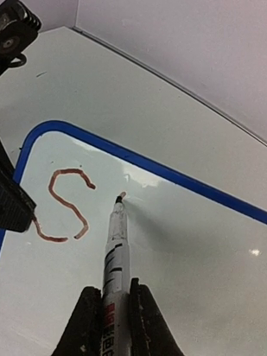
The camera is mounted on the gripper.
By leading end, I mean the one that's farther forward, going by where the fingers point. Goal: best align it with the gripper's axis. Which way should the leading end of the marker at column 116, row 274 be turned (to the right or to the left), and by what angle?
turn it 2° left
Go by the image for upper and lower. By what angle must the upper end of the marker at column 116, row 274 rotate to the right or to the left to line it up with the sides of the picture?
turn it 2° left
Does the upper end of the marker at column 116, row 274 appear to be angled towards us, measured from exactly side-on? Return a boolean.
false
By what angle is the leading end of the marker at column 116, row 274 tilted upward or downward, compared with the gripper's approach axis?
6° down
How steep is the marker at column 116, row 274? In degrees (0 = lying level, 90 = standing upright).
23°
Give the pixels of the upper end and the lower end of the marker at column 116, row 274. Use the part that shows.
column 119, row 193 and column 113, row 355
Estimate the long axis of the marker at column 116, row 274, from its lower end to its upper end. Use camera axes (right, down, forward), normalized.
(-0.03, -0.43, 0.90)
